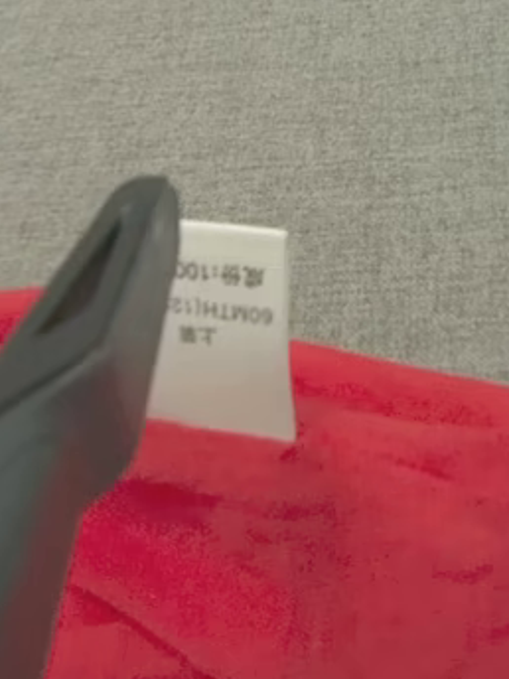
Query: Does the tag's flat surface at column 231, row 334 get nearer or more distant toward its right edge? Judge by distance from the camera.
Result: nearer
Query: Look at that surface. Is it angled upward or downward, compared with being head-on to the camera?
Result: down
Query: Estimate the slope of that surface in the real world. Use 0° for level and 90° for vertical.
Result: 64 deg
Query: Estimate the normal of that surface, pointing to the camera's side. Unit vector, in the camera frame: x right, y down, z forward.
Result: [-0.30, 0.51, -0.81]
